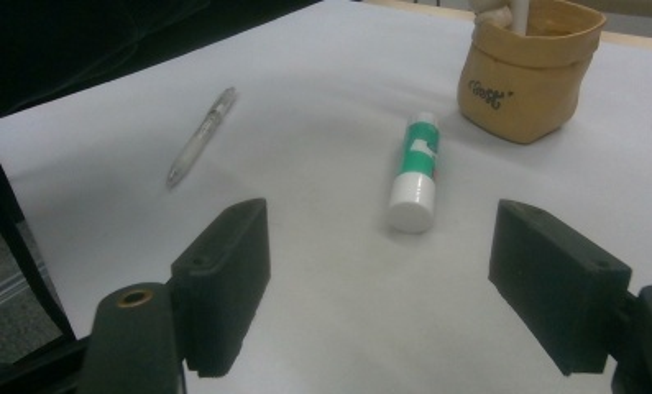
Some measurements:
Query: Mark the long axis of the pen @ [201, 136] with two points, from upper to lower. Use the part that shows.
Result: [234, 87] and [167, 186]
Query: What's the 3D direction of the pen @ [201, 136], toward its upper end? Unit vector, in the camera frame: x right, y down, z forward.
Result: x=0.13, y=-0.69, z=0.71
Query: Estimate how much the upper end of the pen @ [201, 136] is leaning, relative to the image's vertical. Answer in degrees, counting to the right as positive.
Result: 34
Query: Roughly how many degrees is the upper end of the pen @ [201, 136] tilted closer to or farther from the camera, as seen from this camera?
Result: 48 degrees farther from the camera.
